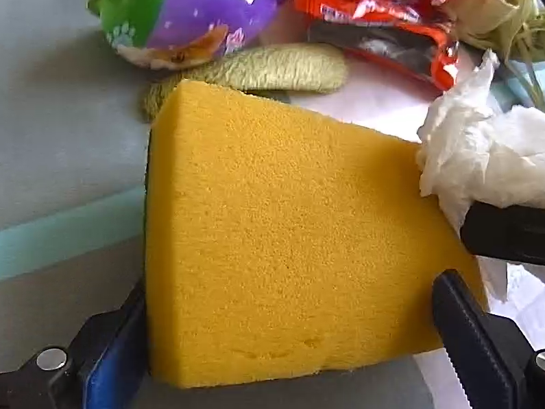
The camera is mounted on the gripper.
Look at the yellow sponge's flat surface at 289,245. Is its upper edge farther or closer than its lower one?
farther

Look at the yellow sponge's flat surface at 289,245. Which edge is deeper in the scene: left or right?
right

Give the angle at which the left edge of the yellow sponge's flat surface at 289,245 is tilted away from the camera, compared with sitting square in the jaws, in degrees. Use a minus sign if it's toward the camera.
-28

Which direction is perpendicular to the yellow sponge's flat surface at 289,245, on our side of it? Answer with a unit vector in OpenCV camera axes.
[0.43, -0.27, -0.86]

